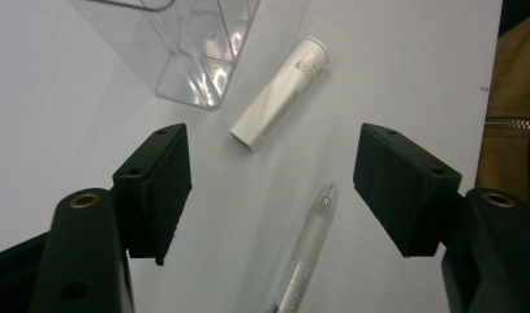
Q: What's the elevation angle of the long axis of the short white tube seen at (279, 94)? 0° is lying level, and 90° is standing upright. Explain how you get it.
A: Ends: upper (322, 45); lower (239, 140)
Axis, lower to upper (right, down, forward): (0.65, -0.75, 0.10)
Up: (-0.08, -0.27, -0.96)
Result: 3 degrees
